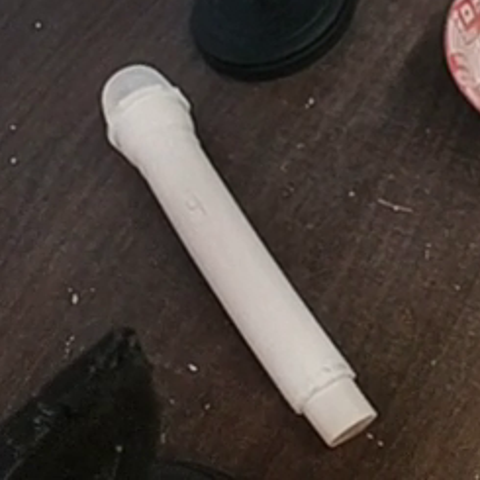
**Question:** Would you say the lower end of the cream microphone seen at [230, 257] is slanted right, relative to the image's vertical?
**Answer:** yes

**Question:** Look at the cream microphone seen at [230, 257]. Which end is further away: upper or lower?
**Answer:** upper

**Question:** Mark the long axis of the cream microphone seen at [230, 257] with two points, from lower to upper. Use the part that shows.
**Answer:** [356, 435] and [120, 70]

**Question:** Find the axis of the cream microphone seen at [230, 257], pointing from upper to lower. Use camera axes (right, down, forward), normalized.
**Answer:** x=0.49, y=0.75, z=-0.44

